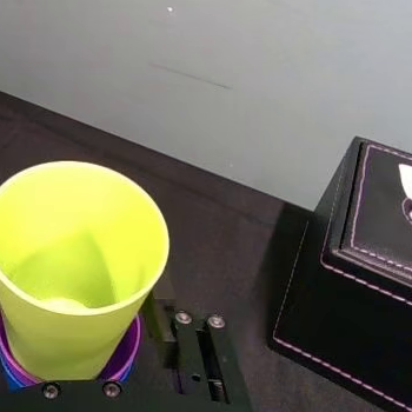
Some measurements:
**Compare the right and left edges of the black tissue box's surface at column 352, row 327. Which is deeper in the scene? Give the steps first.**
Normal (right, down, forward): x=-0.33, y=0.59, z=-0.74
Result: The left edge

